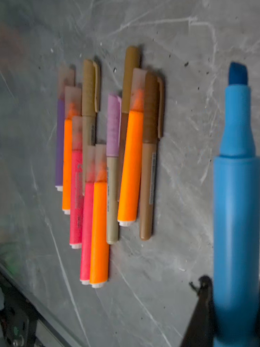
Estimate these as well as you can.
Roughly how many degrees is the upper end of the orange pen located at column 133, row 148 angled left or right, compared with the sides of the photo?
5 degrees right.
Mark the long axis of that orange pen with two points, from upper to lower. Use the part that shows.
column 140, row 68 and column 127, row 226
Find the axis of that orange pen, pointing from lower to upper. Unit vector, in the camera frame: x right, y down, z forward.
(0.07, -0.99, -0.11)
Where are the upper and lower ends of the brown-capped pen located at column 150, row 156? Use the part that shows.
column 155, row 73 and column 144, row 240
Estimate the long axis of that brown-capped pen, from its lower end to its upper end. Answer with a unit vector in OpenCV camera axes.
(0.05, -0.99, -0.12)
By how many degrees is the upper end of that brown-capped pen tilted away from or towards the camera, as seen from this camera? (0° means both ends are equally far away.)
3 degrees towards.
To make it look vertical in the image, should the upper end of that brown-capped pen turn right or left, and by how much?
Turn it 4 degrees left.
